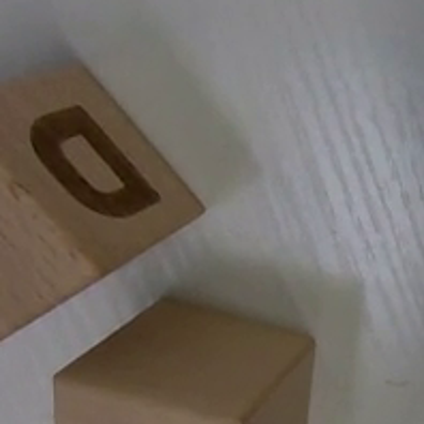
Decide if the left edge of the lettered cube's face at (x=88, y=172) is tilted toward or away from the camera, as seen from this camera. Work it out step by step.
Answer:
Normal (right, down, forward): [0.65, -0.48, -0.59]
Result: Toward
